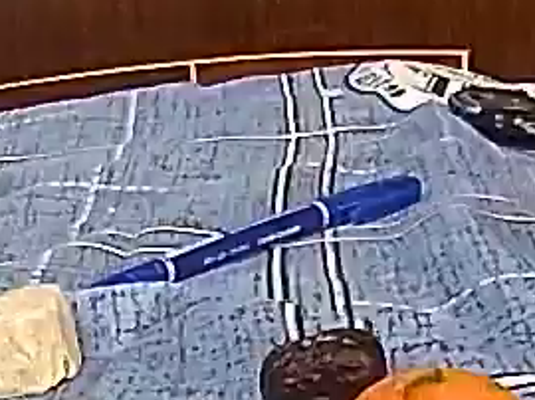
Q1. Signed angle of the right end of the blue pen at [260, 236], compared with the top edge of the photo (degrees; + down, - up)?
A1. -18

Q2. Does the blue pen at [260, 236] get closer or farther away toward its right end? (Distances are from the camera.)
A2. Farther away.

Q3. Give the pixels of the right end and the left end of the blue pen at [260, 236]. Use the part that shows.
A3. [424, 188] and [98, 295]

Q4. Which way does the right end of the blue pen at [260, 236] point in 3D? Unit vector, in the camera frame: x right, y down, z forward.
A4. x=0.71, y=-0.22, z=0.67

